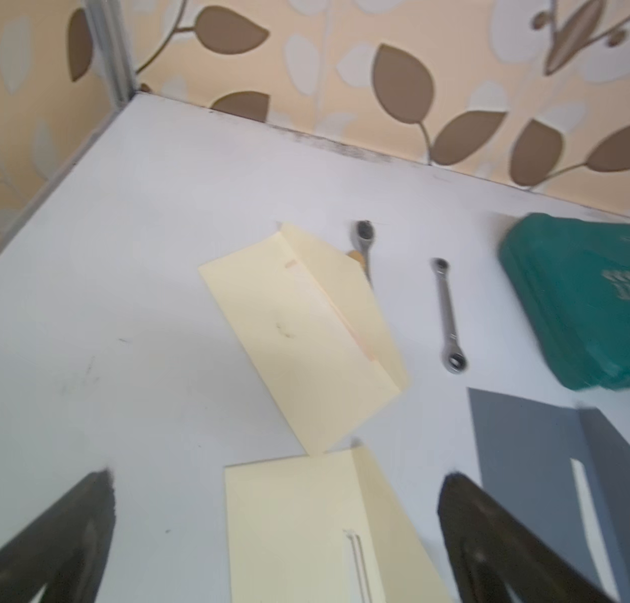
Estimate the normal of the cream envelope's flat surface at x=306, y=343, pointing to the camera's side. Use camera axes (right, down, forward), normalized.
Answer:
(0.17, -0.53, -0.83)
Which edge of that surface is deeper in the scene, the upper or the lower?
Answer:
the upper edge
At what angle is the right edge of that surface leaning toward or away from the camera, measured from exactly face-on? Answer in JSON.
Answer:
{"direction": "away", "degrees": 10}
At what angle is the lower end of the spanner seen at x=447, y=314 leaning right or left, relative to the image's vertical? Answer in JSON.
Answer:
{"direction": "right", "degrees": 8}
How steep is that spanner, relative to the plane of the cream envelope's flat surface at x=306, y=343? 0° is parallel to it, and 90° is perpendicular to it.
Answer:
0°
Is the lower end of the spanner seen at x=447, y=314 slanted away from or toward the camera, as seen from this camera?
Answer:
toward
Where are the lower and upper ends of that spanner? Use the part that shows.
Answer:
x=456, y=373 and x=439, y=257
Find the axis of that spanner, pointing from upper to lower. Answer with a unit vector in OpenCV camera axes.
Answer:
(-0.09, 0.83, -0.56)
